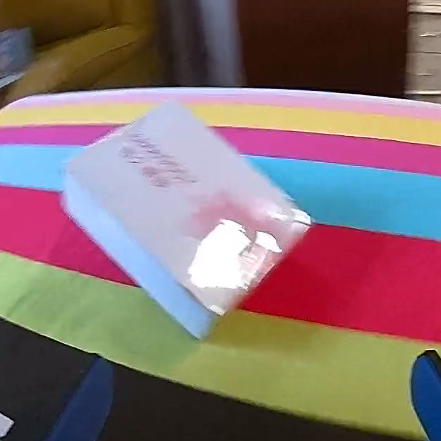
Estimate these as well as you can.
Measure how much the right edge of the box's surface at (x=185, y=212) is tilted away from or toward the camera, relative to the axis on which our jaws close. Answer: 19° away
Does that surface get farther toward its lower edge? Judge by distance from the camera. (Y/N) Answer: N
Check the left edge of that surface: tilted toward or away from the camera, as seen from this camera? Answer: toward
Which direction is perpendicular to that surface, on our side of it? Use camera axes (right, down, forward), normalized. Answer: [0.25, -0.50, -0.83]
